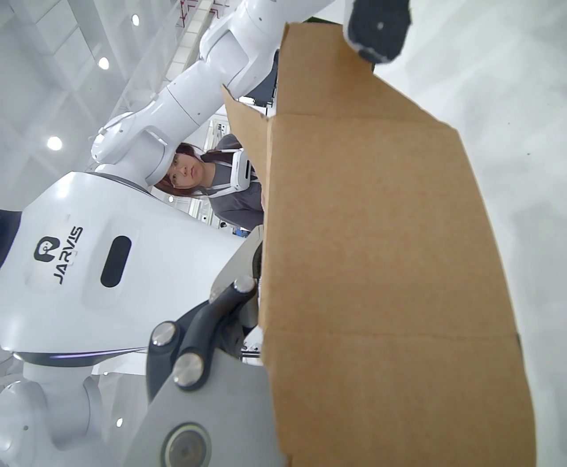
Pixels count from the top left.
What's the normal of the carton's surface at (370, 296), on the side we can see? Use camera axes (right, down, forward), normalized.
[-0.01, -0.36, -0.93]

